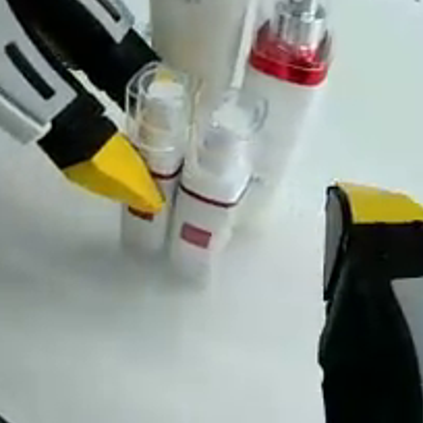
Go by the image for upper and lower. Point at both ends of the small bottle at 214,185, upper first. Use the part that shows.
237,91 and 184,277

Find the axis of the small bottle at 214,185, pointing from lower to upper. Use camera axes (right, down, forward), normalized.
[0.18, -0.65, -0.74]

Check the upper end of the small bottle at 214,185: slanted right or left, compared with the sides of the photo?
right

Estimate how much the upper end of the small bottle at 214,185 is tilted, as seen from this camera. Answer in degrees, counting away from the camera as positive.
-47

